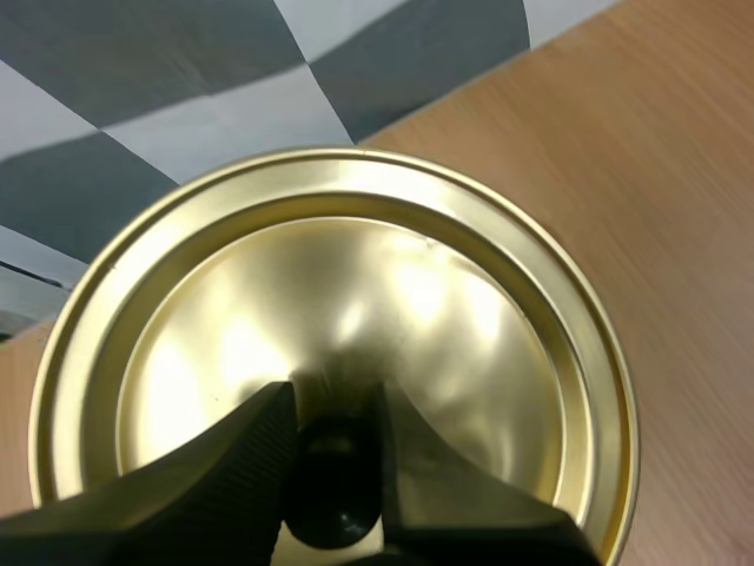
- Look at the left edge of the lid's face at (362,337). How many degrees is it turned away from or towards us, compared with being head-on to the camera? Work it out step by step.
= Normal (right, down, forward): [0.00, -0.09, -1.00]
Result: Away by 2 deg
